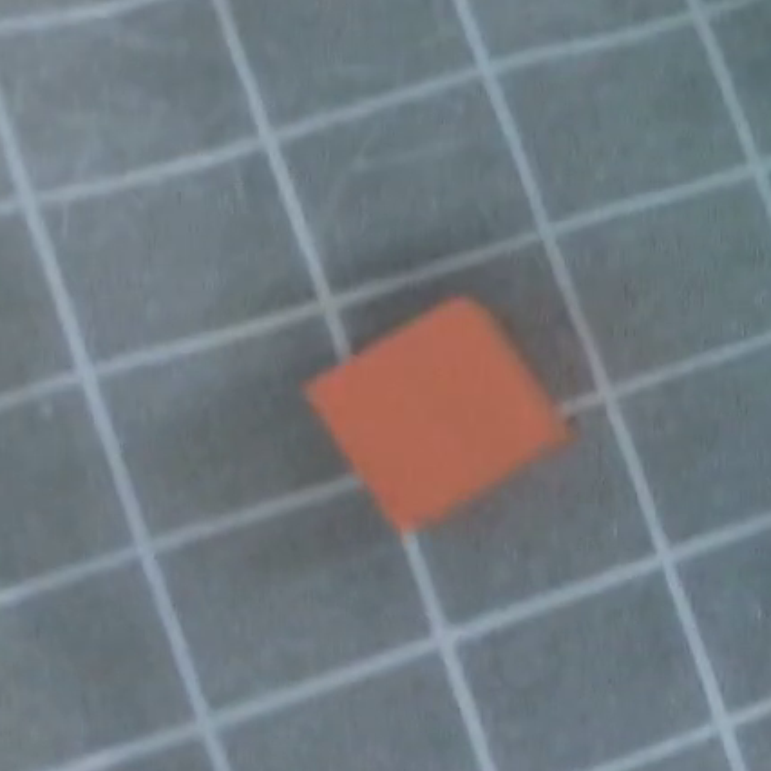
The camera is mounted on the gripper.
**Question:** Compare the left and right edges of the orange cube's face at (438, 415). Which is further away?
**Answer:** left

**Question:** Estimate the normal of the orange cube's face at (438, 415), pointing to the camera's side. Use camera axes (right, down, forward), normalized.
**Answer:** x=-0.22, y=-0.07, z=-0.97

